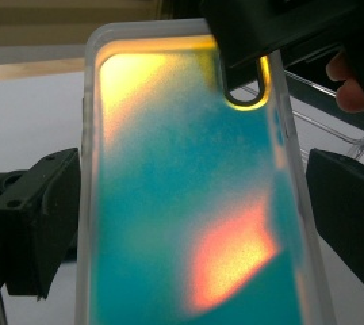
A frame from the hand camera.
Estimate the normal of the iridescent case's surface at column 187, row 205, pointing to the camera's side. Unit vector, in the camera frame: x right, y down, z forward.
x=0.03, y=-0.34, z=-0.94
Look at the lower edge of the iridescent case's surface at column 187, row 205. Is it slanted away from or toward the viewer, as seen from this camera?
Toward.
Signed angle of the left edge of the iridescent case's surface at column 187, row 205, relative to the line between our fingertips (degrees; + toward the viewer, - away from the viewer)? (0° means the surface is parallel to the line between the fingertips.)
-2
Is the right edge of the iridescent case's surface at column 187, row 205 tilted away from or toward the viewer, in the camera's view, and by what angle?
Away by 3 deg.
